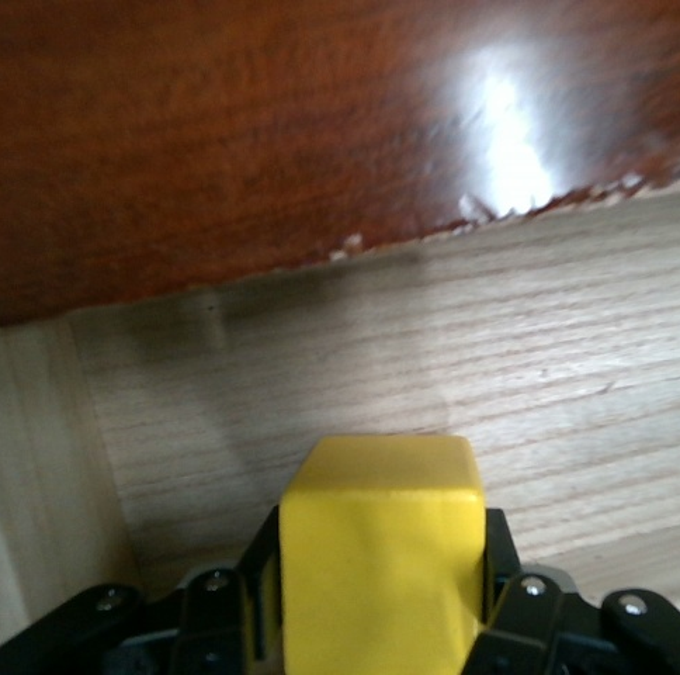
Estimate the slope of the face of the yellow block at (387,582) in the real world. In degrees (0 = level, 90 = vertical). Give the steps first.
Normal (right, down, forward): (-0.16, 0.01, -0.99)
Up: (-0.05, 0.09, -1.00)
Result: 8°
